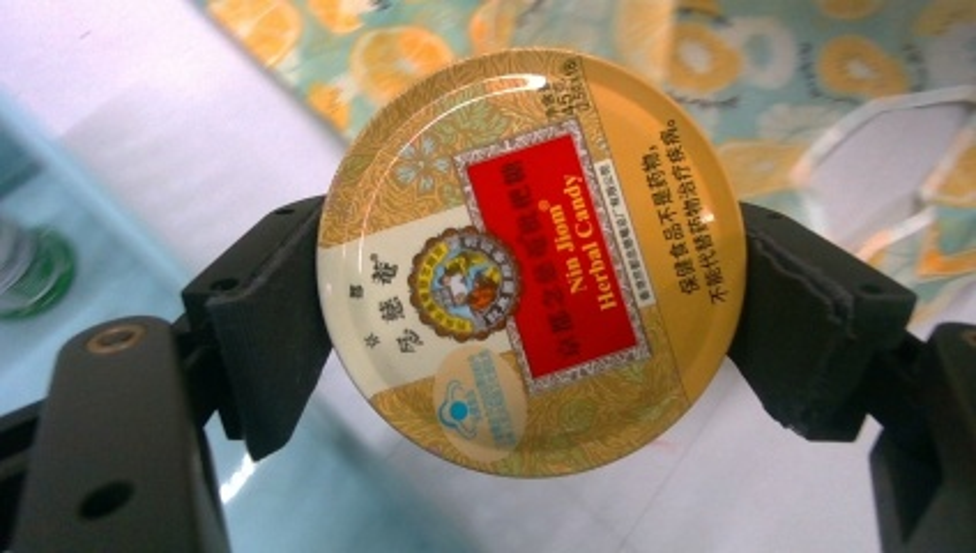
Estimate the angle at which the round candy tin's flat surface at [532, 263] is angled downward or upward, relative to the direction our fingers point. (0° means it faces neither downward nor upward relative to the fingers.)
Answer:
upward by 16°
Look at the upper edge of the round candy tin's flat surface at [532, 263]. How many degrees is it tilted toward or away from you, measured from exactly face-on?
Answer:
0°
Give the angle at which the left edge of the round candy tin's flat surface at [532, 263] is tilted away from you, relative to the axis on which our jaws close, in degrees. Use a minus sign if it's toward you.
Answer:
-1
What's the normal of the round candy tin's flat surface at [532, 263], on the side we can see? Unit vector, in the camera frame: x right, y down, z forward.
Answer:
[0.01, 0.03, -1.00]
